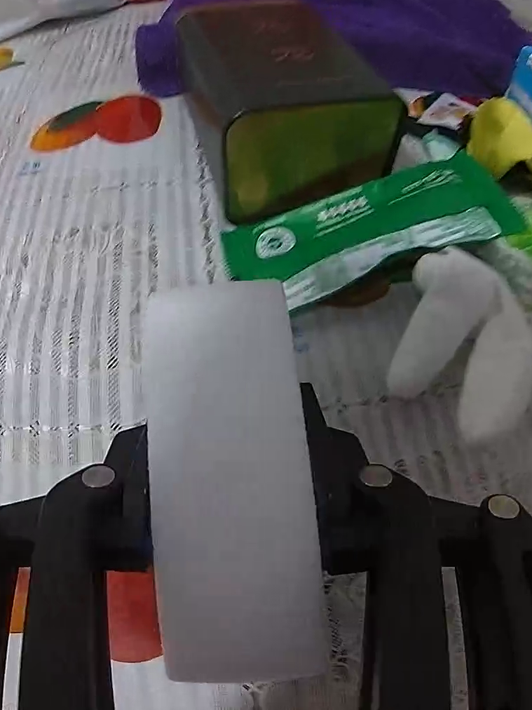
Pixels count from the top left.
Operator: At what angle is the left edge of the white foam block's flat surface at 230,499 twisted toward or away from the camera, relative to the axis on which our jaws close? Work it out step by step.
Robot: Normal (right, down, forward): x=0.13, y=-0.43, z=-0.89
Line between the fingertips: x=1.00, y=0.00, z=0.09
Result: Toward by 3 degrees.
